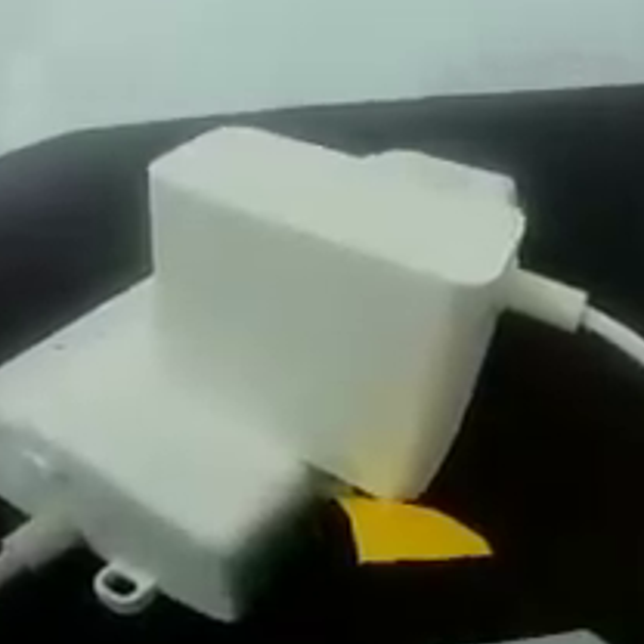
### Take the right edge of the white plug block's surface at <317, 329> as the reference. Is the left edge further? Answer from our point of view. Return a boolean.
true

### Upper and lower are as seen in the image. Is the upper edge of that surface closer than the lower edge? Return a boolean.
true

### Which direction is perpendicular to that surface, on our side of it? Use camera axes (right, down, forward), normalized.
x=-0.48, y=0.49, z=-0.73

